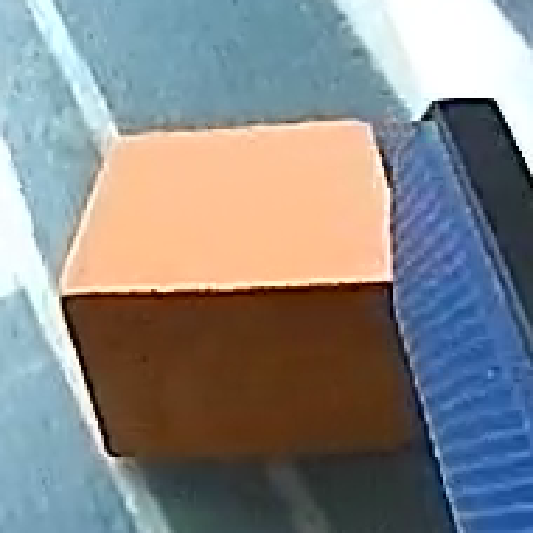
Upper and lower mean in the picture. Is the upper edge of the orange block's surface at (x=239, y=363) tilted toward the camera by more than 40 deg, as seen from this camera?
yep
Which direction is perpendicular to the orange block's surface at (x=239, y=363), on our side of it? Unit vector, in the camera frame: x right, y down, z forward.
(0.02, 0.82, -0.57)
